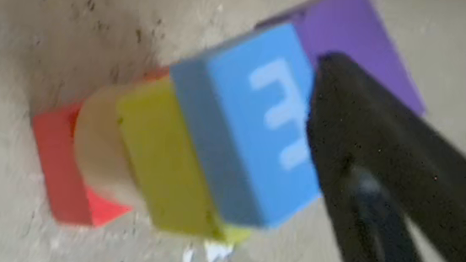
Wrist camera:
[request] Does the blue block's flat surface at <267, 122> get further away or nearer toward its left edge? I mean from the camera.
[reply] nearer
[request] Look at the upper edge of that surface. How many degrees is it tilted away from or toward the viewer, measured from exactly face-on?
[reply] away by 7 degrees
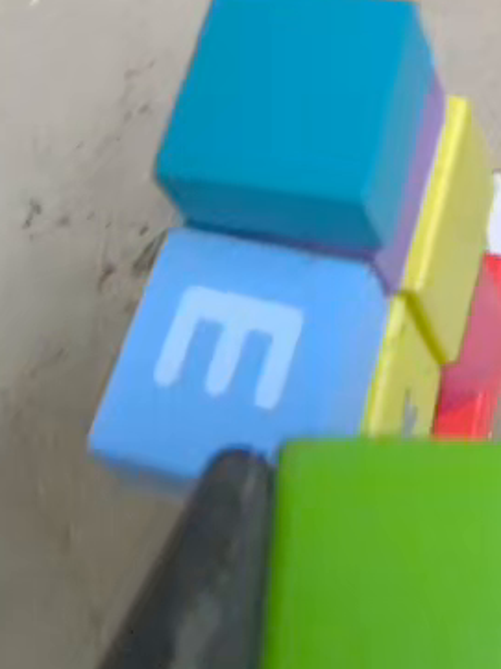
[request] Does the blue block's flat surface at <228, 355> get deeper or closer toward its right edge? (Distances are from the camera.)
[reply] closer
